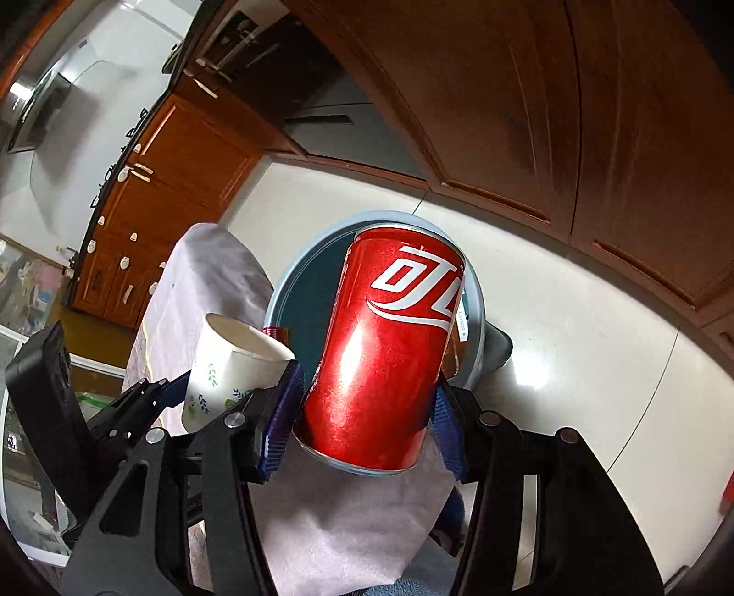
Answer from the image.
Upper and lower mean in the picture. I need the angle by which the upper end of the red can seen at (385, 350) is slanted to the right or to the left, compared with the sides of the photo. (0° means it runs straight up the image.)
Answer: 15 degrees to the right
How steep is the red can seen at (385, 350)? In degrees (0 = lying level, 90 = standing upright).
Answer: 2 degrees
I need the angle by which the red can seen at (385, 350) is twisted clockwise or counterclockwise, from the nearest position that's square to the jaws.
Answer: 17 degrees clockwise
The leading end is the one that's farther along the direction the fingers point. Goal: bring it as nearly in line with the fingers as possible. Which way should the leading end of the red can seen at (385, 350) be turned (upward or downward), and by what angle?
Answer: turn it 63 degrees downward
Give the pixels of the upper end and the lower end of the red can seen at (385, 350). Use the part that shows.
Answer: (415, 227) and (350, 471)
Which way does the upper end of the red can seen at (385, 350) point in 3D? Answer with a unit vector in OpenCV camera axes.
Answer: x=0.26, y=-0.94, z=0.20
